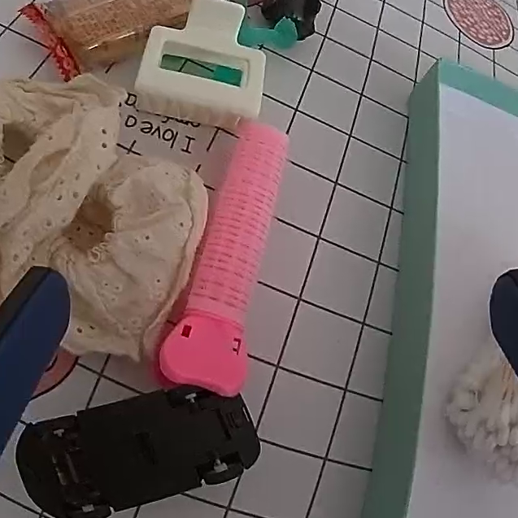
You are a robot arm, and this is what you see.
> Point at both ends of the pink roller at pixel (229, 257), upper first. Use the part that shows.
(265, 124) and (194, 389)
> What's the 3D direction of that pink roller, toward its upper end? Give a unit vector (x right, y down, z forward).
(0.21, -0.89, 0.42)
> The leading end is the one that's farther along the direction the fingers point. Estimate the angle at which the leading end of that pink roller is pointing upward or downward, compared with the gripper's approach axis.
34° upward.
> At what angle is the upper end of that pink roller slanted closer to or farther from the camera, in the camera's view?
26° farther from the camera.
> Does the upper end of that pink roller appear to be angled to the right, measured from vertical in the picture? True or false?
True.
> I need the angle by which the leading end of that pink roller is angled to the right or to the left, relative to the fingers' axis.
13° to the right.
